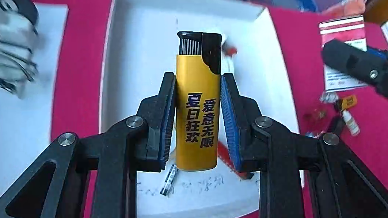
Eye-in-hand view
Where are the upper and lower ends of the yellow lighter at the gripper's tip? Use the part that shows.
<201, 31> and <195, 172>
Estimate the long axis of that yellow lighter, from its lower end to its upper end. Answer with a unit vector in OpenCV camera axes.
(0.04, -0.97, -0.24)
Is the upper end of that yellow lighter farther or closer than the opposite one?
closer
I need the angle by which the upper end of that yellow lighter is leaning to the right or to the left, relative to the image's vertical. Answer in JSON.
{"direction": "right", "degrees": 2}
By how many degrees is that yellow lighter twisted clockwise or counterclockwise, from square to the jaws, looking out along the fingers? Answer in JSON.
{"direction": "CW", "degrees": 2}
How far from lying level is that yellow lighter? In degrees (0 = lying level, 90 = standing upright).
26 degrees
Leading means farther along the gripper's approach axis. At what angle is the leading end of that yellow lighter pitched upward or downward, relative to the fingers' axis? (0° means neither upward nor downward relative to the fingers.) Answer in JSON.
{"direction": "up", "degrees": 68}
